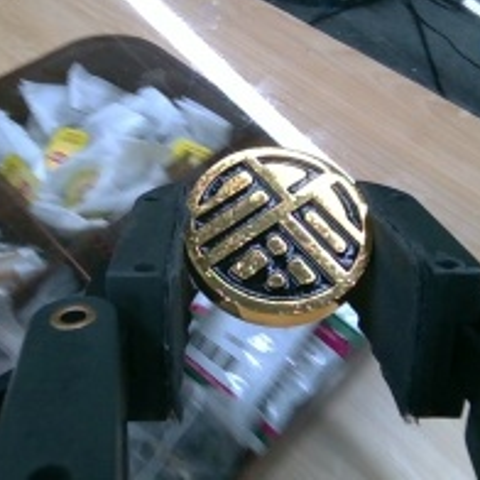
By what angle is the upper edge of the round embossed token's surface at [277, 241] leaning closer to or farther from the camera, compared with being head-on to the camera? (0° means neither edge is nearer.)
28° farther from the camera

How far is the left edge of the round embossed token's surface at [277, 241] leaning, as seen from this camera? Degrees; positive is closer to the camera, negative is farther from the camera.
-1

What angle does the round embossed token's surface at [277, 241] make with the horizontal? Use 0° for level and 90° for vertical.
9°

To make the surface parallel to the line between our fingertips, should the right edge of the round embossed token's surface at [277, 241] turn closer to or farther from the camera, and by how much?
turn it 6° farther from the camera

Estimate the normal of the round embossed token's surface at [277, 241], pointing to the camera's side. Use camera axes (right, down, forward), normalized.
[-0.08, -0.47, -0.88]

